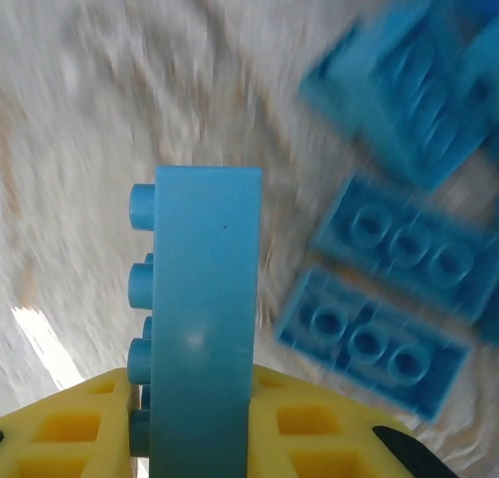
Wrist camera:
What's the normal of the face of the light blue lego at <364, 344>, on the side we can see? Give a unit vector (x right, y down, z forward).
x=0.04, y=-0.07, z=-1.00

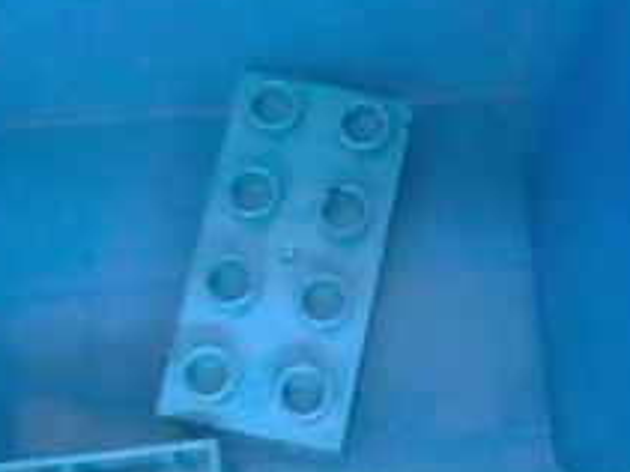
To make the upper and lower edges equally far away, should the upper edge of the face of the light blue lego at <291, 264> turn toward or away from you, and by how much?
Turn it toward me by 15°.

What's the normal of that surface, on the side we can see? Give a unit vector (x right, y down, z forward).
x=-0.07, y=-0.28, z=-0.96

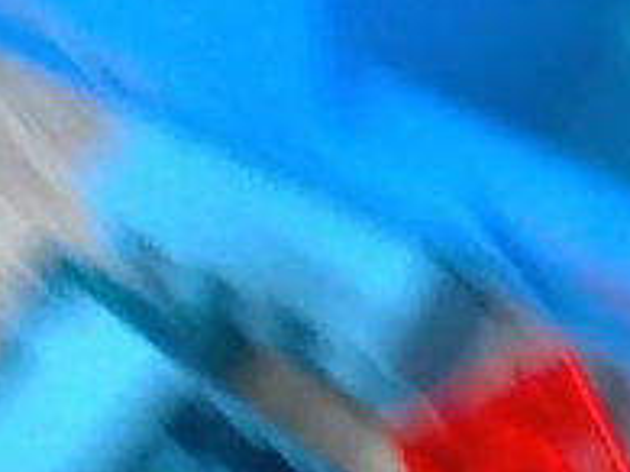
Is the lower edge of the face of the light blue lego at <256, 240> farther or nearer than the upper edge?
Nearer.

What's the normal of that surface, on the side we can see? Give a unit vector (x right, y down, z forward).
x=-0.43, y=-0.35, z=-0.83

